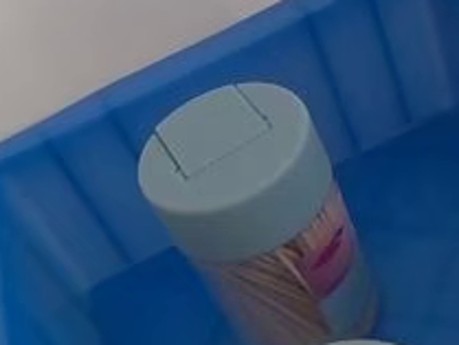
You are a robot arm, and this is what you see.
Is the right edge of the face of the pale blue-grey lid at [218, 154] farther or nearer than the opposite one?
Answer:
Nearer
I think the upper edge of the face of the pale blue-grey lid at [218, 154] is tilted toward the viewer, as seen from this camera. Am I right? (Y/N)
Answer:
N
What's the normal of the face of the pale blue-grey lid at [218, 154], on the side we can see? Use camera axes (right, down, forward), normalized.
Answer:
(-0.35, -0.62, -0.70)
